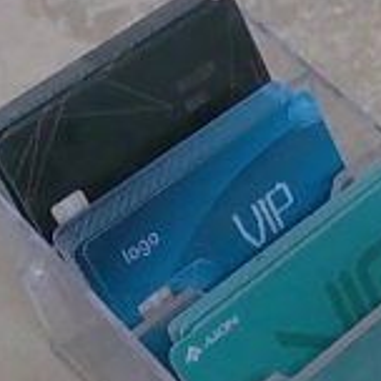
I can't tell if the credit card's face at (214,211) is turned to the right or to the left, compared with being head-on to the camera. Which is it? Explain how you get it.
Normal (right, down, forward): x=0.47, y=-0.04, z=-0.88
Result: Right.
